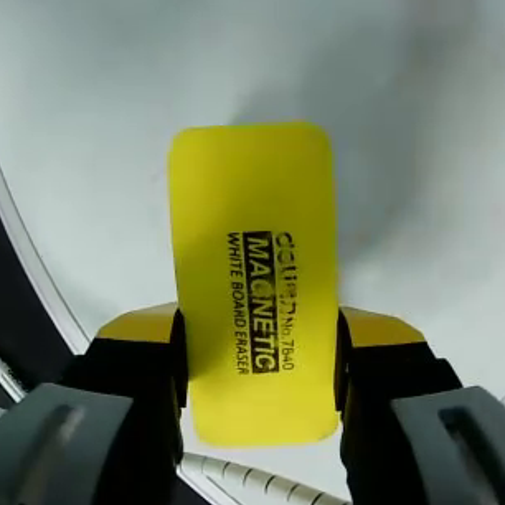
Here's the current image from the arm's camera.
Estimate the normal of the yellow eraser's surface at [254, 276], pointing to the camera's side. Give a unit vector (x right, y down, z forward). (-0.04, 0.16, -0.99)
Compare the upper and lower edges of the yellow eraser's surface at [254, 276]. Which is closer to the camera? The upper edge
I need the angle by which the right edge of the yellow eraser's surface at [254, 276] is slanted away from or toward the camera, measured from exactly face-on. Toward the camera by 2°
